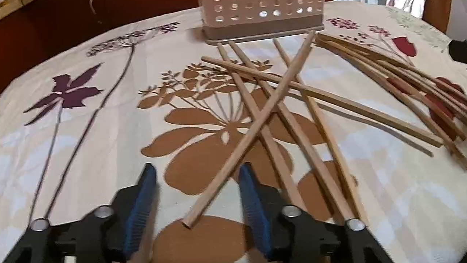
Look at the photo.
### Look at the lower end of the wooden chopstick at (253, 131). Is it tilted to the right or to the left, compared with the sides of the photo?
To the left.

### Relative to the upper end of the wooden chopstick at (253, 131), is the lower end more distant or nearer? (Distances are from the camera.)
Nearer.

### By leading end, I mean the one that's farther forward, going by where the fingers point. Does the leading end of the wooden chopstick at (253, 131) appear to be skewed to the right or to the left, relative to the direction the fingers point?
To the right.

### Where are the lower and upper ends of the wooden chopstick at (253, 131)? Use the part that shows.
(184, 224) and (314, 33)

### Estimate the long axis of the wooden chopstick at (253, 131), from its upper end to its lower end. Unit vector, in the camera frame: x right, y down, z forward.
(-0.51, 0.66, -0.56)

